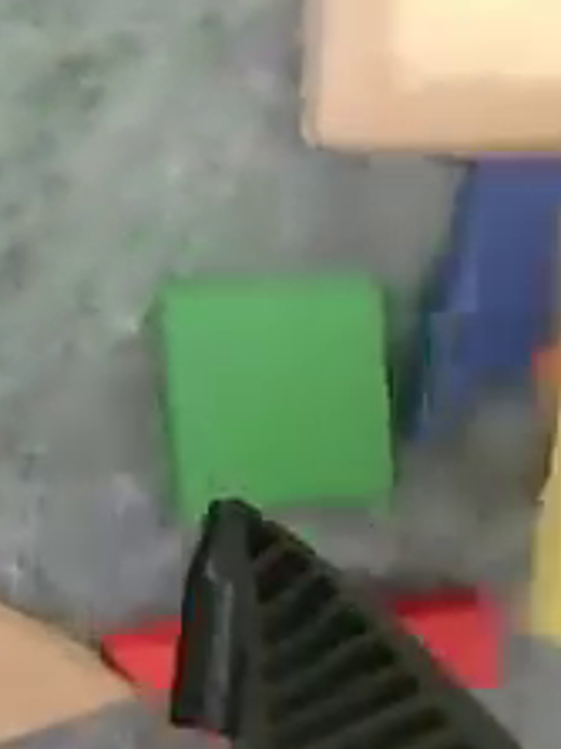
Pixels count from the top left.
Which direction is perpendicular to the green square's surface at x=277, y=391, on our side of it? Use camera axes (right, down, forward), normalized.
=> [0.25, 0.26, -0.93]
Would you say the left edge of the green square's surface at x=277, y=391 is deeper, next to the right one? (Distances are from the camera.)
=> nope
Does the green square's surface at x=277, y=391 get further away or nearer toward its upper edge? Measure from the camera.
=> nearer
